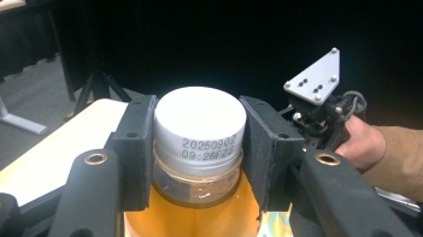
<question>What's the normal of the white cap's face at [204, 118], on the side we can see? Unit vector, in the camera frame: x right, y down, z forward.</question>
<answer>[0.08, -0.82, -0.57]</answer>
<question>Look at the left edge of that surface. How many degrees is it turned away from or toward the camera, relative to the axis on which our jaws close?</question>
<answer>toward by 1°</answer>
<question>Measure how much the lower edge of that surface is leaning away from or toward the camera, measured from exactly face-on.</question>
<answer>toward by 55°</answer>
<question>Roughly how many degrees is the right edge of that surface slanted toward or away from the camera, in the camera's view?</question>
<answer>away by 6°</answer>
